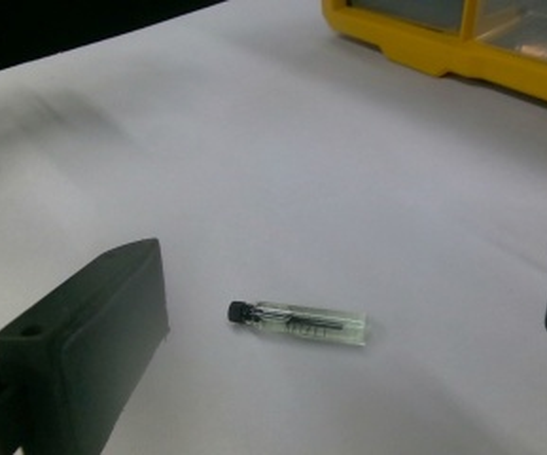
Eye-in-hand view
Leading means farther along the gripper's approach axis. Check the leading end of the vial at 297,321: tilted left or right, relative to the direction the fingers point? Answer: left
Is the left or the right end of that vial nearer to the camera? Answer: the right end
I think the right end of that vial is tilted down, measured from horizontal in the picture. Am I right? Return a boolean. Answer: true
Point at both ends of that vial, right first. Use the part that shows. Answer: 366,331 and 228,310
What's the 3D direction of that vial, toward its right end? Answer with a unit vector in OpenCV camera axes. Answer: (0.93, 0.08, -0.36)
